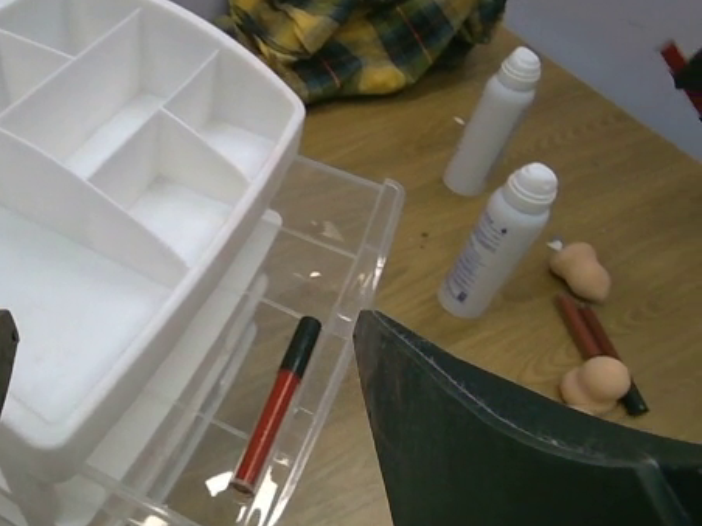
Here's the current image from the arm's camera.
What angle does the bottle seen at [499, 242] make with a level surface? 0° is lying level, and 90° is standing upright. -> 87°
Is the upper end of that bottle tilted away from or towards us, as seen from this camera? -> towards us
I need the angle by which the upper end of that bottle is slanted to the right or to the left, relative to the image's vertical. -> 32° to the right
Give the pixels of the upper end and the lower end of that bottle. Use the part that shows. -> [546, 166] and [454, 314]
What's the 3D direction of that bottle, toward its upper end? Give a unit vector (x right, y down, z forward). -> (0.25, -0.67, -0.70)
